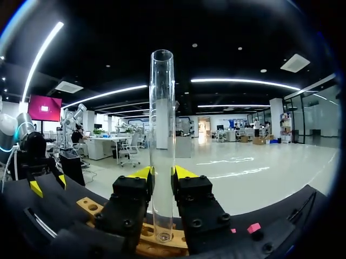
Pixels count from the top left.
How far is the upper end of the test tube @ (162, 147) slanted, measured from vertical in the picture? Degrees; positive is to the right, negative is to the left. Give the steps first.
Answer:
Ends: upper (163, 49); lower (163, 242)
Result: 0
